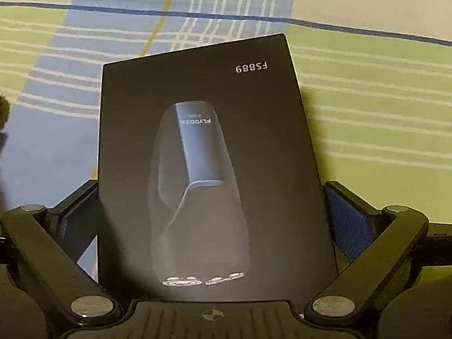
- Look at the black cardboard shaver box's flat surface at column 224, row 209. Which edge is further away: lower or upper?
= upper
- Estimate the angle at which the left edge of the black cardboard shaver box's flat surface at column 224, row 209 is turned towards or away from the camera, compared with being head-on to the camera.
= 5° away
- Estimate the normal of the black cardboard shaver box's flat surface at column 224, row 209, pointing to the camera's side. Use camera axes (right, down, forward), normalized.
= [-0.09, -0.36, -0.93]
